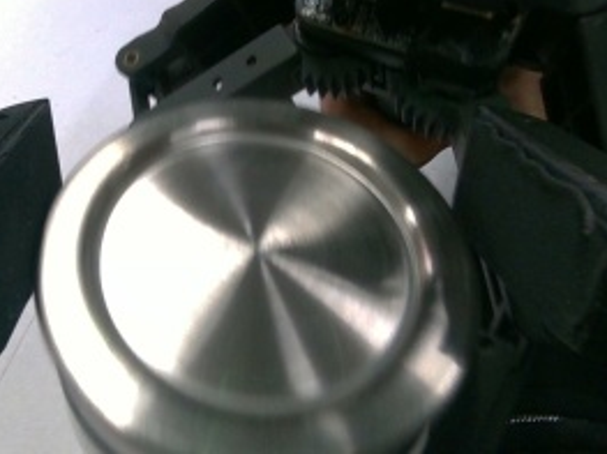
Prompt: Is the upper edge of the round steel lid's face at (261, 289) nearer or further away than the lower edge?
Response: Further away.

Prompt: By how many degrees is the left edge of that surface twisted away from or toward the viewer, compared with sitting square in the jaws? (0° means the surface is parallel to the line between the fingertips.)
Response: 0 degrees.

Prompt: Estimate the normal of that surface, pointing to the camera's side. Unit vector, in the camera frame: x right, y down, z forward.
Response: [0.13, -0.41, -0.90]

